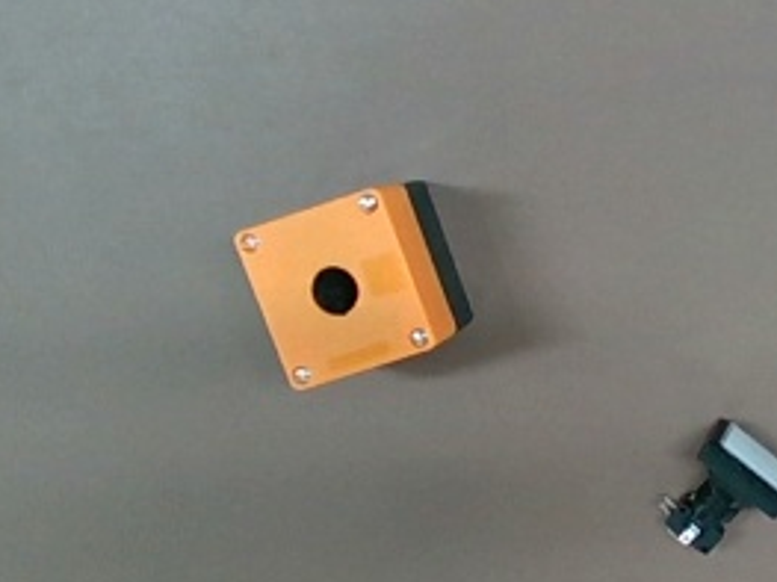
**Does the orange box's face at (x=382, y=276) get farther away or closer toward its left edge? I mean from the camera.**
Farther away

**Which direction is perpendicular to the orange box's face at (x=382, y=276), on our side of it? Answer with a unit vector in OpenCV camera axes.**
[-0.35, 0.15, -0.93]

